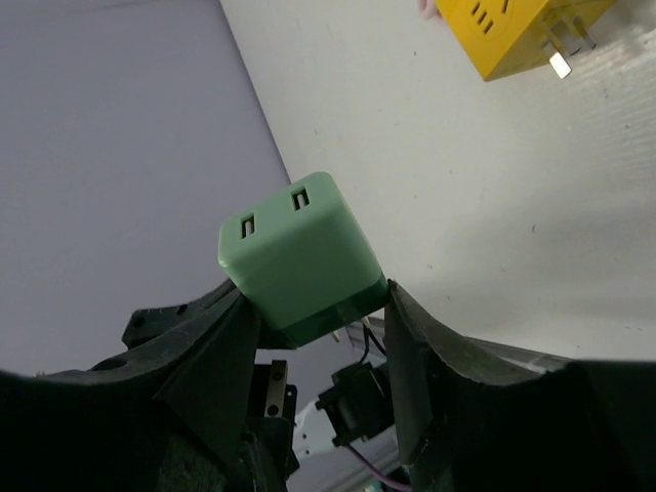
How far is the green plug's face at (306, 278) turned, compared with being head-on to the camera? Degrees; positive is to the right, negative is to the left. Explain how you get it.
Normal (right, down, forward): [0.15, 0.53, -0.83]
Result: 8
